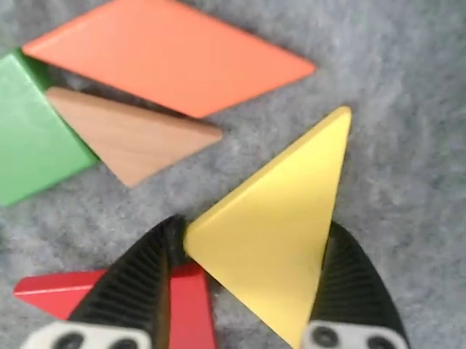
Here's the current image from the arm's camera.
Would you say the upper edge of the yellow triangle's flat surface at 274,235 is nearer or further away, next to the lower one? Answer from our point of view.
nearer
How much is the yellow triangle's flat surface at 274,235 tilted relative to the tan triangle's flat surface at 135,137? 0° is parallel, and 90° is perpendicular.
8°
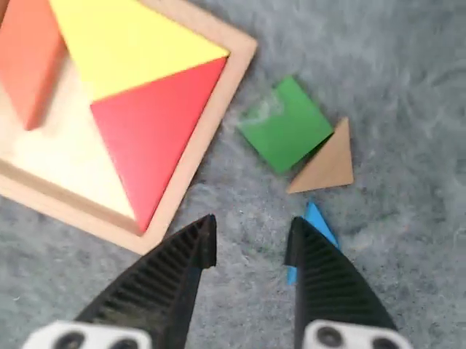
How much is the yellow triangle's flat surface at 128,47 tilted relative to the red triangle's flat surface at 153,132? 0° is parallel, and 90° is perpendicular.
2°
